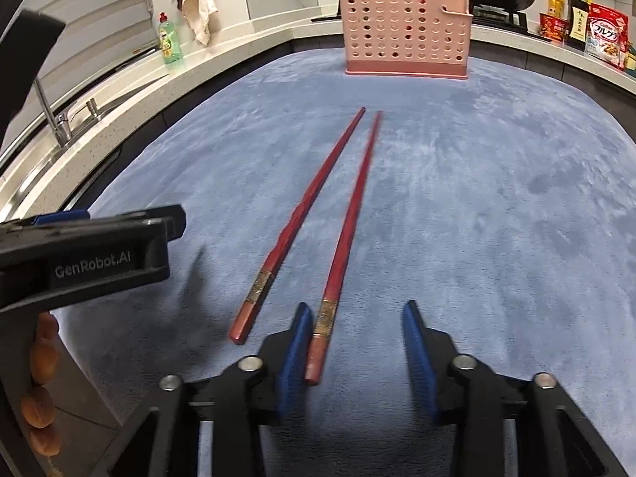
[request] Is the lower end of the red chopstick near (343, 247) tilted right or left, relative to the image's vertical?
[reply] left
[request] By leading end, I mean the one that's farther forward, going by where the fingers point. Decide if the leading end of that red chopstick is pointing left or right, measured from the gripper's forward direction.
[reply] right
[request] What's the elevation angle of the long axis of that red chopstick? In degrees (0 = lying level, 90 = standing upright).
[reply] 0 degrees
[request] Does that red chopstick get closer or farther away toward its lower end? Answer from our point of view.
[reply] closer
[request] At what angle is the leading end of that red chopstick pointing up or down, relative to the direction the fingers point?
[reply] up by 36 degrees
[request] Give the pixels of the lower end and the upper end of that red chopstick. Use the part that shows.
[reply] (310, 384) and (380, 110)
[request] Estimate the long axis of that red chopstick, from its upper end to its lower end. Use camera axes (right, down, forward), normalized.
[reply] x=-0.26, y=0.76, z=-0.60
